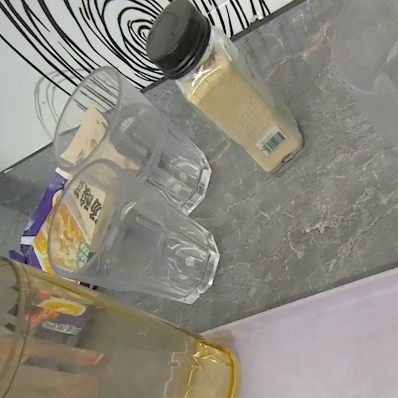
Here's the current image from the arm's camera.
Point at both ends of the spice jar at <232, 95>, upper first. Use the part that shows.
<157, 16> and <292, 158>
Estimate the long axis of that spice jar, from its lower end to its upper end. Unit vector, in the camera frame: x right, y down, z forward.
(-0.73, -0.48, -0.48)
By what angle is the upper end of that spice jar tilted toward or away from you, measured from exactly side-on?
26° toward me
